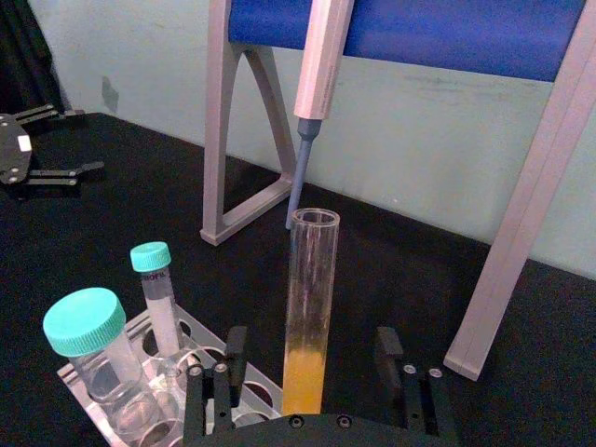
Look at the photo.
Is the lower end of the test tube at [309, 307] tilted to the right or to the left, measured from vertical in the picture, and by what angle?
Left by 4°

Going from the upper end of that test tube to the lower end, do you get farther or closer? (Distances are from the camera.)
Farther

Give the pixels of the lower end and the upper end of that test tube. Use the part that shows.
[301, 416] and [316, 208]

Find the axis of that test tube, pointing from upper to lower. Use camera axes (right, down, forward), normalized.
[-0.05, 0.91, 0.40]

